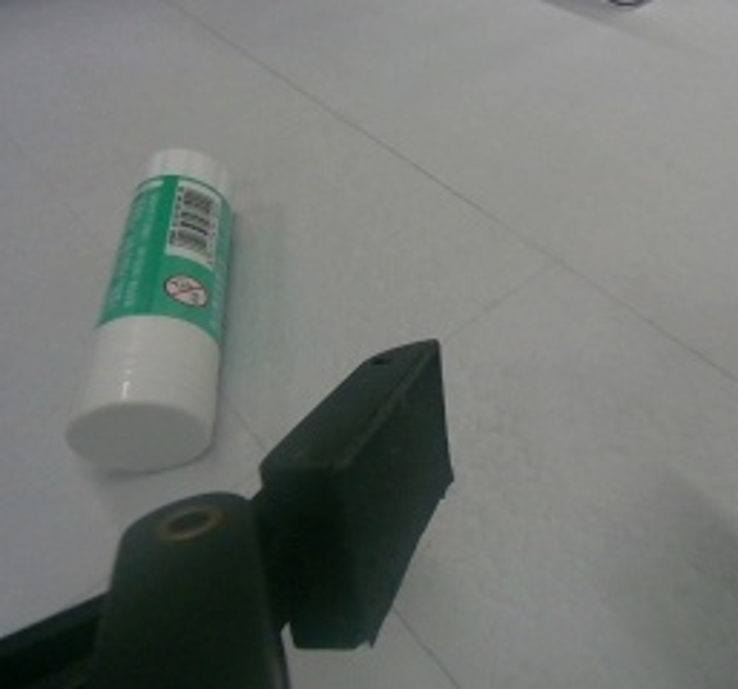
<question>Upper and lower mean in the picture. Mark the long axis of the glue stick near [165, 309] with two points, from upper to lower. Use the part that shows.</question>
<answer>[192, 150] and [137, 472]</answer>
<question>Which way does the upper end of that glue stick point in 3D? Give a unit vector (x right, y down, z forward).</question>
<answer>(-0.07, -0.76, 0.65)</answer>
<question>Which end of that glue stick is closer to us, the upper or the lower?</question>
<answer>the lower end</answer>
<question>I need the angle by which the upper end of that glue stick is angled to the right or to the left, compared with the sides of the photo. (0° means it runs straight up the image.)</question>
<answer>to the right by 10 degrees</answer>
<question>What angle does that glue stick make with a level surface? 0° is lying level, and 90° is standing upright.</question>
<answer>1 degree</answer>
